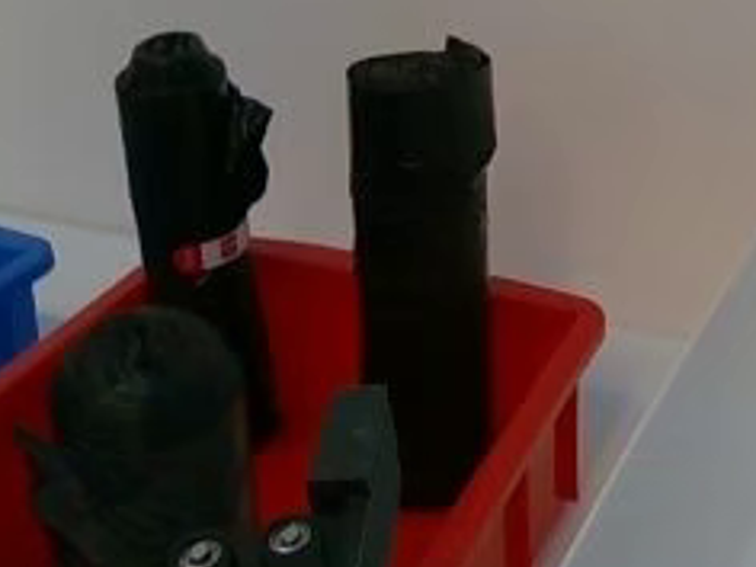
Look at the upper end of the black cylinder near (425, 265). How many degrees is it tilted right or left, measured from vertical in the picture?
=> 2° left.
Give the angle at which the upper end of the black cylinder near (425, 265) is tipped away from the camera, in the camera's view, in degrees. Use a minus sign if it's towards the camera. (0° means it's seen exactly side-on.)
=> -29
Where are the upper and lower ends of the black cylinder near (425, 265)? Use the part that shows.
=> (416, 41) and (436, 505)
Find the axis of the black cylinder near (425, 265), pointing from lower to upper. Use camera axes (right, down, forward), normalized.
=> [-0.06, -0.87, -0.48]
